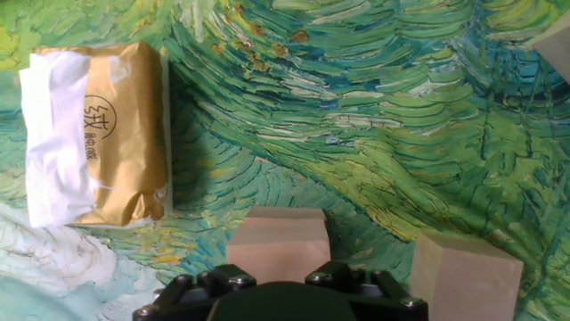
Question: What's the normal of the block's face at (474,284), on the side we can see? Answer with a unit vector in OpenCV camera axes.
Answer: [-0.05, -0.02, -1.00]

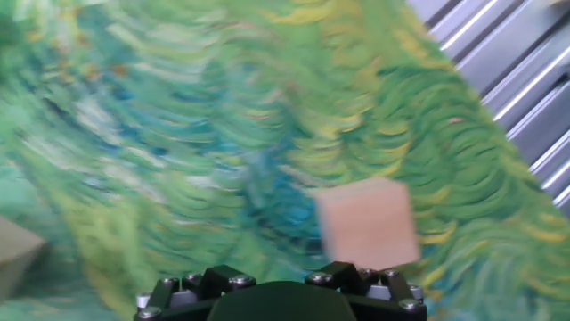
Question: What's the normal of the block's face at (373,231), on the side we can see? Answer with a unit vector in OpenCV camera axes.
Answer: [0.09, 0.03, -1.00]

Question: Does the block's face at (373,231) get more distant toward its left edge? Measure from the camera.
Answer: no

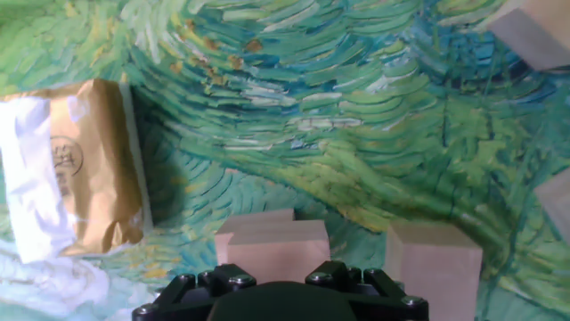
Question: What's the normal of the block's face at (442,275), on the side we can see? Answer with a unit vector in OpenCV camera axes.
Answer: [-0.07, 0.10, -0.99]

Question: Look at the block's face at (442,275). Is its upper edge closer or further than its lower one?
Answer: closer

